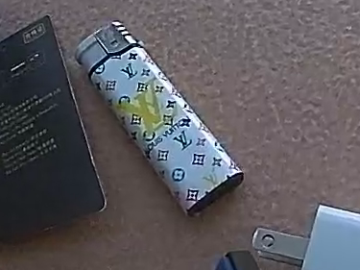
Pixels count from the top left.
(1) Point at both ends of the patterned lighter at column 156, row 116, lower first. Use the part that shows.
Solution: column 218, row 200 and column 93, row 33
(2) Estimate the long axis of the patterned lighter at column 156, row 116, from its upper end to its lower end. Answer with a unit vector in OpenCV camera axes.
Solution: x=0.54, y=0.71, z=-0.45
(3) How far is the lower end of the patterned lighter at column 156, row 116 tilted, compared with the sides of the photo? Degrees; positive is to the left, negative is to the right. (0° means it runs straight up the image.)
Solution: -37
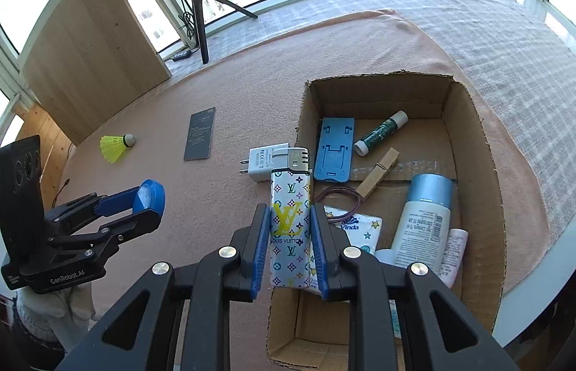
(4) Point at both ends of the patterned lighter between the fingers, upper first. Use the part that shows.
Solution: column 291, row 147 and column 287, row 287
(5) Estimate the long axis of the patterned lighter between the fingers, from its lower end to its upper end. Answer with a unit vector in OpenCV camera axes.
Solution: x=0.03, y=-0.99, z=0.12
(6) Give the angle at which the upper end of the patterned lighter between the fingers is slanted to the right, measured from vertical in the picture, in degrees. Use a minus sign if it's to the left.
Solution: 2
